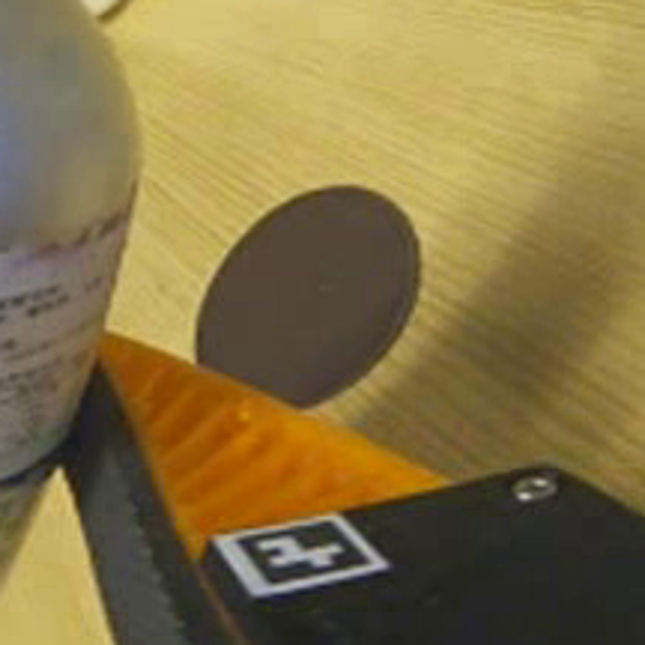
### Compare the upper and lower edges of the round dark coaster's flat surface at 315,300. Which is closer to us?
Lower.

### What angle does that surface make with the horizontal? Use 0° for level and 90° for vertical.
1 degree.

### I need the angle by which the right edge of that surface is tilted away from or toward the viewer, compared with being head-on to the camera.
Toward by 40 degrees.

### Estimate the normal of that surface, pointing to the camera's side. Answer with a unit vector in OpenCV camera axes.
[-0.63, -0.16, -0.76]

